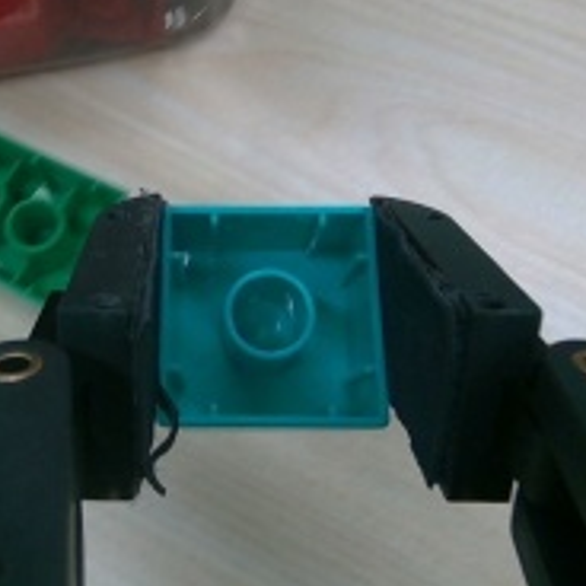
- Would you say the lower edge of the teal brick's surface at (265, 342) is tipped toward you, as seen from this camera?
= yes
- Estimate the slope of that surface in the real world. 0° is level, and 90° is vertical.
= 4°
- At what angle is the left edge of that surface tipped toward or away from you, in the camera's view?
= 5° toward me
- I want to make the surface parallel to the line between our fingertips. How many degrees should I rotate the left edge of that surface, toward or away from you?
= 0°
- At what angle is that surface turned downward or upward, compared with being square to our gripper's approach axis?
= 38° upward
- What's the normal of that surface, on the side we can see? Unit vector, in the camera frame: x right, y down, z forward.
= [0.12, -0.24, -0.96]
